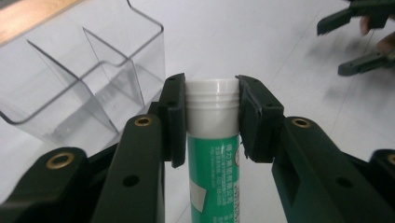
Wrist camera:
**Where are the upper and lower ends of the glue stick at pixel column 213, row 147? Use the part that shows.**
column 209, row 79 and column 218, row 222

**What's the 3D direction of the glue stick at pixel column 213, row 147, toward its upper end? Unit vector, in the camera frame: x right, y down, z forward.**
x=-0.06, y=-1.00, z=0.03

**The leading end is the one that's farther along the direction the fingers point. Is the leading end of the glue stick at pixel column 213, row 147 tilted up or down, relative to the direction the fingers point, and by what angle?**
71 degrees up

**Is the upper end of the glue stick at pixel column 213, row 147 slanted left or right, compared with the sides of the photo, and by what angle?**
3 degrees left

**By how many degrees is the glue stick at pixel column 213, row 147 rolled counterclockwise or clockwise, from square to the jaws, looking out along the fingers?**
3 degrees counterclockwise

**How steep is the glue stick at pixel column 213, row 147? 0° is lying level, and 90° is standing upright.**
25 degrees

